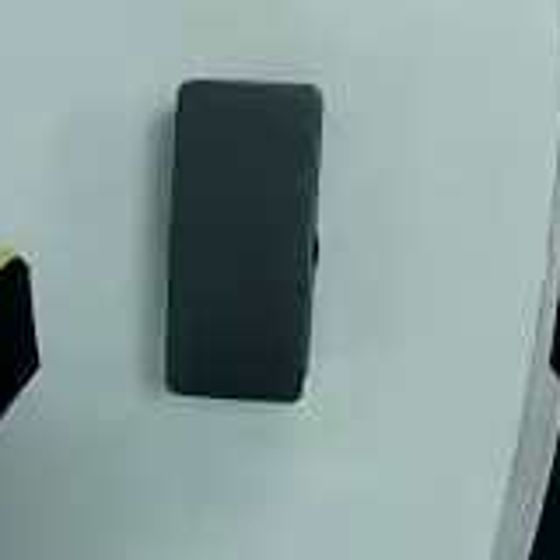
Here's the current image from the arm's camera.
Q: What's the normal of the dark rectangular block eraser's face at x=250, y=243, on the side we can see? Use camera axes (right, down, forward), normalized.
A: (-0.02, 0.19, -0.98)
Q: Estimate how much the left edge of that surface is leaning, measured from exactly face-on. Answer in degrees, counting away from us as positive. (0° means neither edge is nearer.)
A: 3
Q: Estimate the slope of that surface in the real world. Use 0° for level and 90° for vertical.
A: 3 degrees.
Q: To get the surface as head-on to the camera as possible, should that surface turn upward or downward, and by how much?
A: Turn it 8 degrees up.
